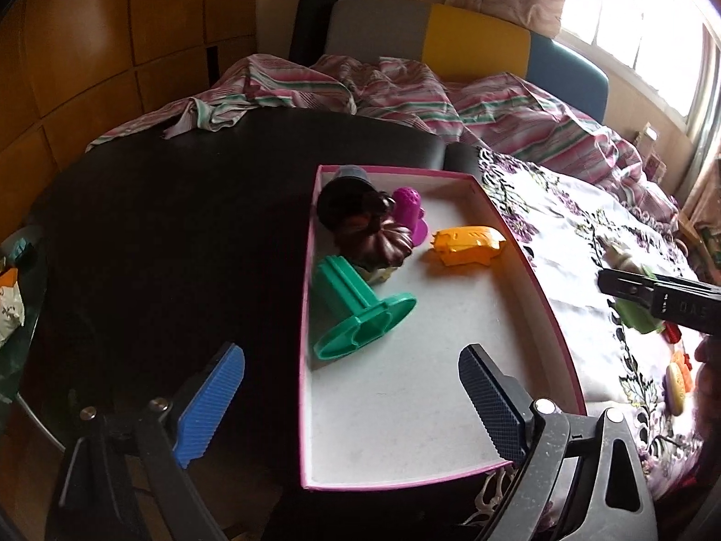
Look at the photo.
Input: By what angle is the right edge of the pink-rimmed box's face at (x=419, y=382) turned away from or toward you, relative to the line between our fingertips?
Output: 2° away
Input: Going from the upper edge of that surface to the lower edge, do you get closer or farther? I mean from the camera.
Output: closer
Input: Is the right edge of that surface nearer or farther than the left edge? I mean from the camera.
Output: farther
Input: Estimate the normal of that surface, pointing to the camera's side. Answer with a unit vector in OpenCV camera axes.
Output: x=0.08, y=-0.65, z=-0.76
